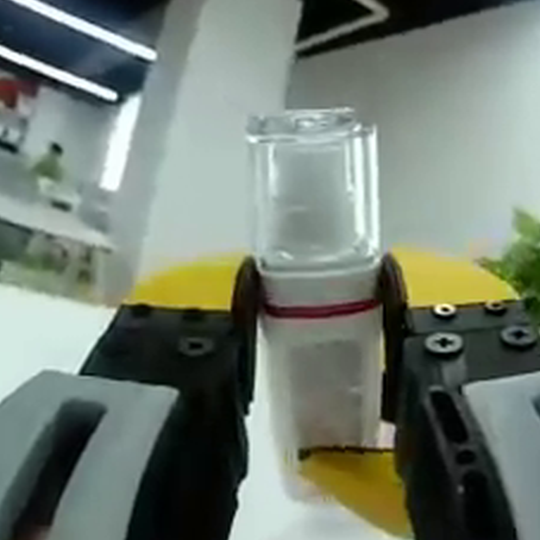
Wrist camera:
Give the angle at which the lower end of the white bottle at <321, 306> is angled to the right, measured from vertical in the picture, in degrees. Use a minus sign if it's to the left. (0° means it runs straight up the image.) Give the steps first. Ends: lower <329, 495>; upper <312, 111>
Result: 3
